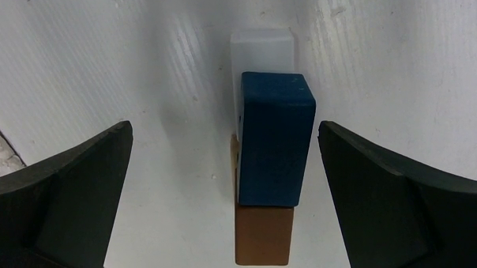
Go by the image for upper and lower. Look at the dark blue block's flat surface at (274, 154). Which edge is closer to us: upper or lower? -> upper
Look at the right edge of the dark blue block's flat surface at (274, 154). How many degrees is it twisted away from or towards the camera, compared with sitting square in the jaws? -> 1 deg towards
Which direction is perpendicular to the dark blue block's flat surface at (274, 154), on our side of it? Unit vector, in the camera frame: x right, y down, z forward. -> x=0.01, y=0.54, z=-0.84
